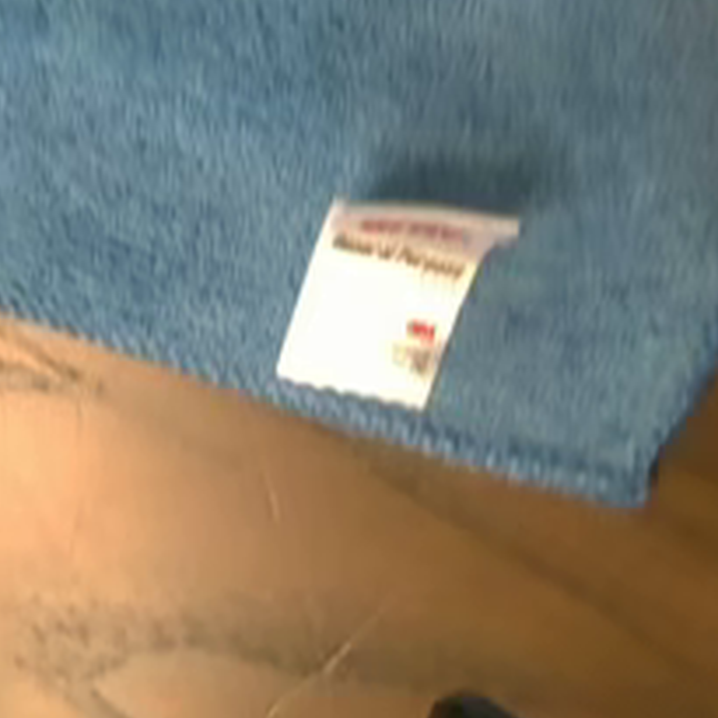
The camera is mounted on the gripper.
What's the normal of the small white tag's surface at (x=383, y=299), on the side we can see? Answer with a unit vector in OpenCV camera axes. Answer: (-0.11, 0.28, -0.96)
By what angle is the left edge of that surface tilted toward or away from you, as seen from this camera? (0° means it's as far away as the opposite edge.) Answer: Away from me by 5°
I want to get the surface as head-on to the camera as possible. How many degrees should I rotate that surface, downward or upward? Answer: Turn it upward by 13°
